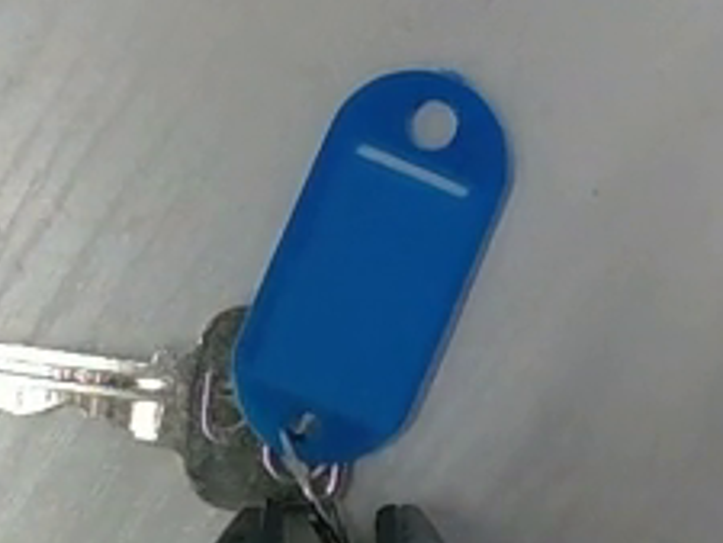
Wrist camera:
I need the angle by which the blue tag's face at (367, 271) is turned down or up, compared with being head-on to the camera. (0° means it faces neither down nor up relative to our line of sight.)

Up by 8 deg

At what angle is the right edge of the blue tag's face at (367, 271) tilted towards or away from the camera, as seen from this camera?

Towards by 1 deg

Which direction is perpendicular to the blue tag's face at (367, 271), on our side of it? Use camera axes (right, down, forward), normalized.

(-0.02, -0.13, -0.99)

